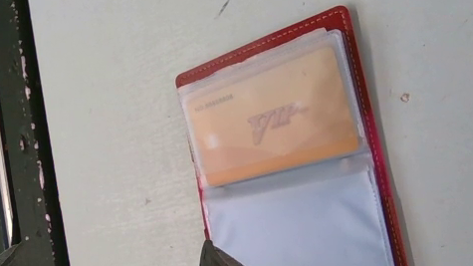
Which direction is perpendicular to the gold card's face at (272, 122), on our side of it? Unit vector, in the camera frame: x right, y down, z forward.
(-0.38, -0.01, -0.92)
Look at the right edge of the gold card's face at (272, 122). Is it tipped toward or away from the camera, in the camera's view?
toward
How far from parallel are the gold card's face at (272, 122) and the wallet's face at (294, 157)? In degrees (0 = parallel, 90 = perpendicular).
1 deg
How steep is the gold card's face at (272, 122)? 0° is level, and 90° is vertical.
5 deg
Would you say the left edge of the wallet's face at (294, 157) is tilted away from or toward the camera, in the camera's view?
away
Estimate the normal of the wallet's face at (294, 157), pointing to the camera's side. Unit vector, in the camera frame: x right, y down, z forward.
(-0.39, -0.02, -0.92)
